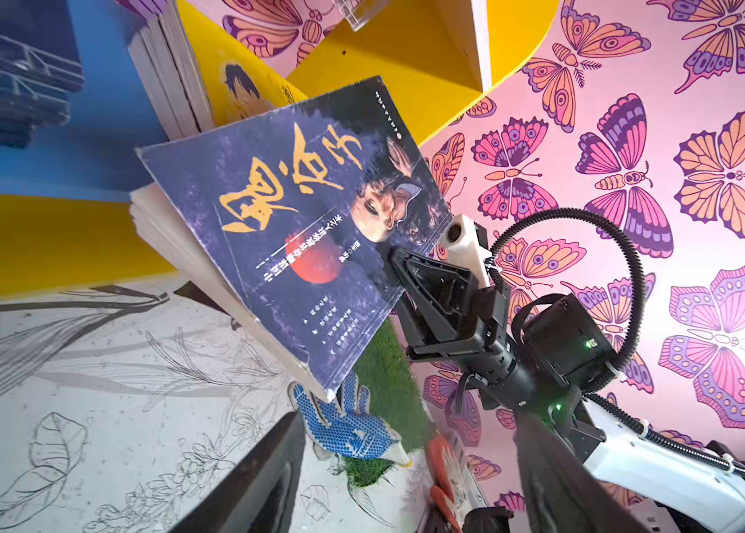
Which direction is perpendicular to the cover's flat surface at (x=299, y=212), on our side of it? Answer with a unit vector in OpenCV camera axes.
x=0.61, y=-0.20, z=-0.77

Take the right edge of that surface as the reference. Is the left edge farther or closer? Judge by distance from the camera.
Closer

